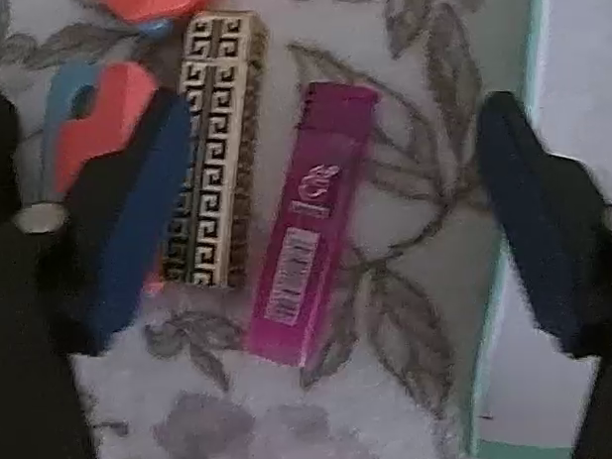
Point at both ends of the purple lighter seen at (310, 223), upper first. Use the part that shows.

(338, 82) and (281, 363)

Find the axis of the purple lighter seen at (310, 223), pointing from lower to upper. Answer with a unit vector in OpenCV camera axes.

(0.19, -0.98, -0.02)

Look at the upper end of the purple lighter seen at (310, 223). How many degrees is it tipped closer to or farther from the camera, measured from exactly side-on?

0 degrees

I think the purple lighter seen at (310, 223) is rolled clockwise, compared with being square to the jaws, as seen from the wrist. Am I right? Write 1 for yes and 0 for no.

1

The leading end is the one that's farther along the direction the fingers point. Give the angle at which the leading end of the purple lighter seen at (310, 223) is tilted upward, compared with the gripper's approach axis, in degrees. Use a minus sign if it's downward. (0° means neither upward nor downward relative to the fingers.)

49

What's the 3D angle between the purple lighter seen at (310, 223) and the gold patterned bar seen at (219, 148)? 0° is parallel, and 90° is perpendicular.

9 degrees

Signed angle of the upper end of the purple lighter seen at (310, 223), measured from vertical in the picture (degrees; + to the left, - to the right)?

-11

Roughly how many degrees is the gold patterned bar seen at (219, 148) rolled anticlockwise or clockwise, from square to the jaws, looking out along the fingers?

clockwise by 3 degrees

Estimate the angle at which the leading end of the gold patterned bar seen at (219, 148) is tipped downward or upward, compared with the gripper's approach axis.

upward by 49 degrees

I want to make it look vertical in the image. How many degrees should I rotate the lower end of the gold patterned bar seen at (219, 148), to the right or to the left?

turn it to the right by 4 degrees

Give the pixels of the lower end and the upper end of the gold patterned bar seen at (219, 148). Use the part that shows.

(210, 286) and (231, 10)

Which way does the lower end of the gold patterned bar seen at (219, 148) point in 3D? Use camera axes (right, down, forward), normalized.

(-0.05, 1.00, 0.02)

